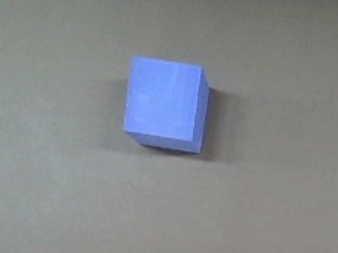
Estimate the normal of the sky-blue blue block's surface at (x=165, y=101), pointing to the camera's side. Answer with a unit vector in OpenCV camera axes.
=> (-0.12, -0.14, -0.98)
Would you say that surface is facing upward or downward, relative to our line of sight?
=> up
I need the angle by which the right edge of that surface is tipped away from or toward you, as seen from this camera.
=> 7 degrees toward
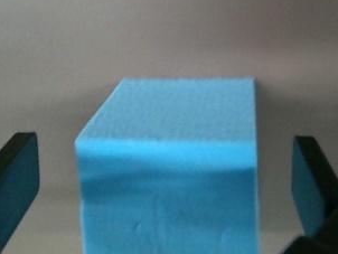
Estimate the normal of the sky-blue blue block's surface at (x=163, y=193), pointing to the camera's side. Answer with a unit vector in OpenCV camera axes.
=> (-0.15, 0.39, -0.91)
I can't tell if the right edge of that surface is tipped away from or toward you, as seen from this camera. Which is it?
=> toward
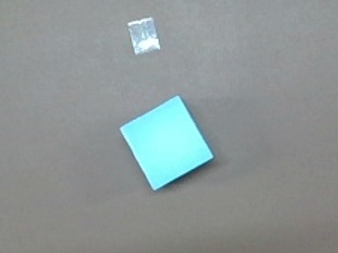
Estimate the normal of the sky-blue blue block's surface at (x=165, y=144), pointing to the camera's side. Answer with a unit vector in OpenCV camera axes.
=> (-0.04, -0.10, -0.99)
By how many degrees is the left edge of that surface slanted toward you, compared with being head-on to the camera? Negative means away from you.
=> -3
